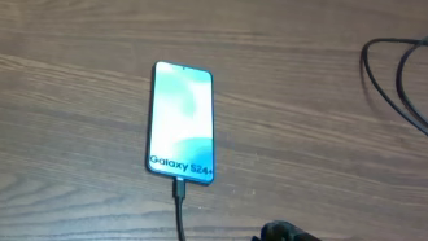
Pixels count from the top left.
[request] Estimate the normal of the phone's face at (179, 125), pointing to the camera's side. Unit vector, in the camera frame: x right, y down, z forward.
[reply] x=0.40, y=-0.50, z=-0.77
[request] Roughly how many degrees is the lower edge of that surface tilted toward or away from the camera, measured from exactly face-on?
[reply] toward by 31°
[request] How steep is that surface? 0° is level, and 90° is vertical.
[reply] 1°
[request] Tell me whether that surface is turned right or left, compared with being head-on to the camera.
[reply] right
